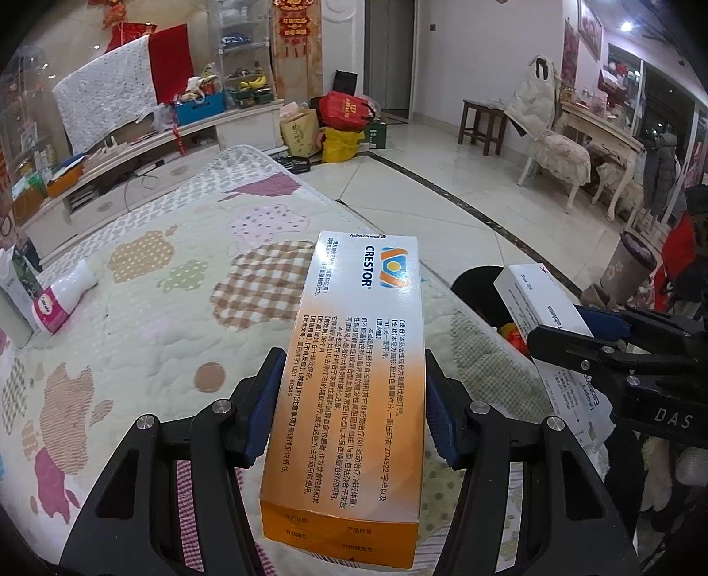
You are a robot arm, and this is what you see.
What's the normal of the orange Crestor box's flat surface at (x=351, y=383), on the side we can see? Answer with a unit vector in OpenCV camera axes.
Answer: [-0.03, -0.63, -0.78]
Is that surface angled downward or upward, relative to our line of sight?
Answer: Upward
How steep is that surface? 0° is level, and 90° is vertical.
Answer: 5°
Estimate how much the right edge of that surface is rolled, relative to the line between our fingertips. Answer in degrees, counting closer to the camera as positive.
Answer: 3
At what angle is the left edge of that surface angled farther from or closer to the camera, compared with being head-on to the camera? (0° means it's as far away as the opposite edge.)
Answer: Farther from the camera by 2°
